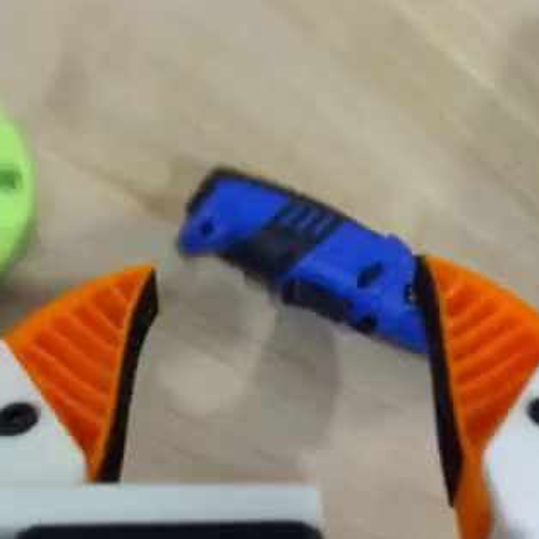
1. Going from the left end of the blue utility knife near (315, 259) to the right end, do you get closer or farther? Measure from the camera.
farther
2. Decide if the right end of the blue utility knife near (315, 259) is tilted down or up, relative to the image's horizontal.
down
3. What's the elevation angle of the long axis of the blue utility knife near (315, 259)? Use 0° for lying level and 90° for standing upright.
5 degrees
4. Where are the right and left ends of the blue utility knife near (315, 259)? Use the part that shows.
(439, 329) and (195, 190)
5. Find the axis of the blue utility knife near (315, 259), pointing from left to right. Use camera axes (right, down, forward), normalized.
x=0.84, y=0.46, z=0.30
